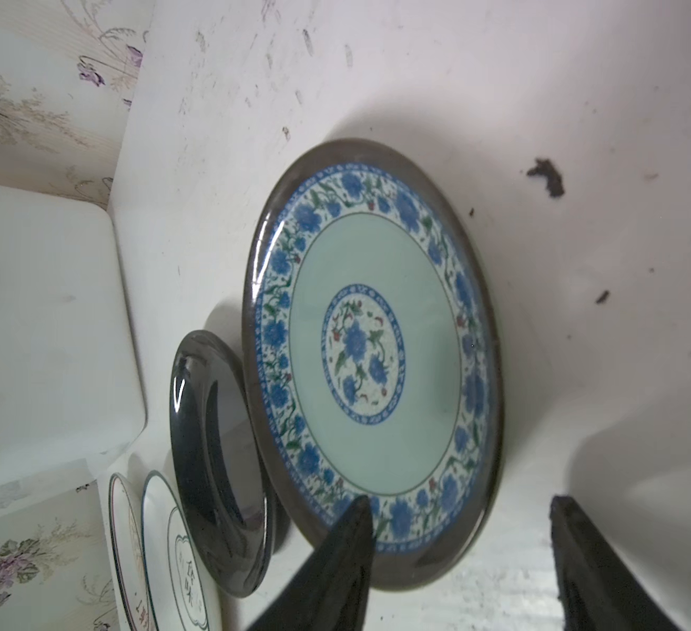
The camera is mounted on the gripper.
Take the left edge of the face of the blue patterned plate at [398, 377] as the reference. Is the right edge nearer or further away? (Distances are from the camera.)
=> Nearer
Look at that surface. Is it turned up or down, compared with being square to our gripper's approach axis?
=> Up
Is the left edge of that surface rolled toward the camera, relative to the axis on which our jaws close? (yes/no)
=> No
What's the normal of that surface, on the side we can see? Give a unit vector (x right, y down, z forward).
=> x=-0.82, y=0.07, z=-0.57
